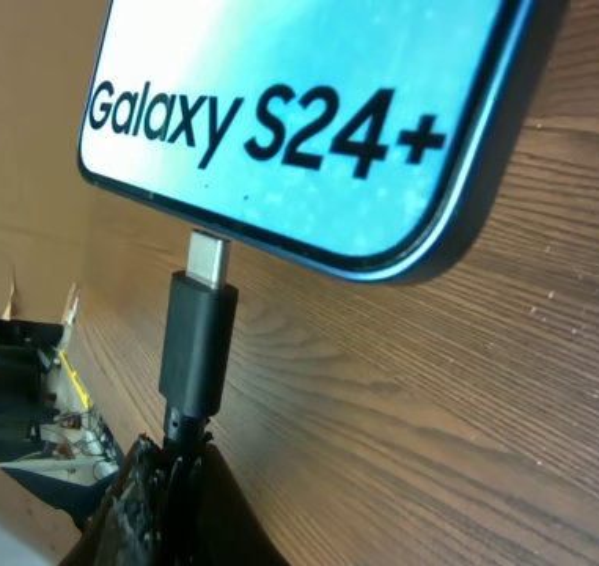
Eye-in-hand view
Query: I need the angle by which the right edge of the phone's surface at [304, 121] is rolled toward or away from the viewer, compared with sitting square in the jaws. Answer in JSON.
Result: {"direction": "toward", "degrees": 46}
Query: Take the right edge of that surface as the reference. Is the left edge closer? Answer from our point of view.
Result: No.
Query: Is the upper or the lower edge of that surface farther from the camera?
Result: The upper edge.
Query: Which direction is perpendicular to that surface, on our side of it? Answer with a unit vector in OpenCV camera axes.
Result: [-0.56, -0.07, -0.82]
